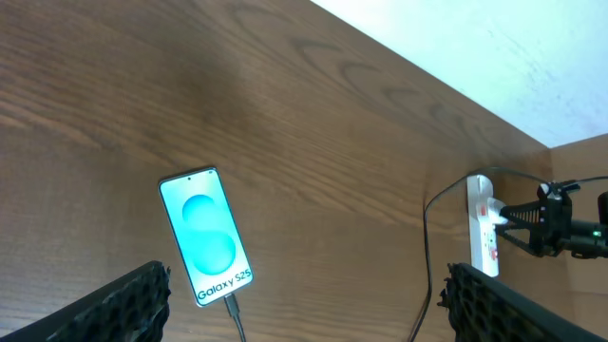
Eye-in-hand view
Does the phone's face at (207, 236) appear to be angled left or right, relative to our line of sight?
Right.

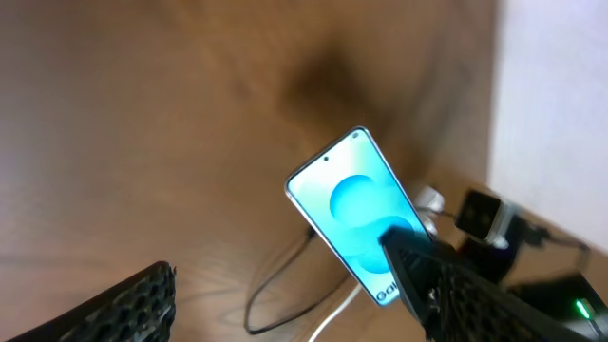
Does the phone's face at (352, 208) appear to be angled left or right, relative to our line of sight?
Right.

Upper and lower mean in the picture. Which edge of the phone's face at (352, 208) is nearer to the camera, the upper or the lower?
The upper edge.

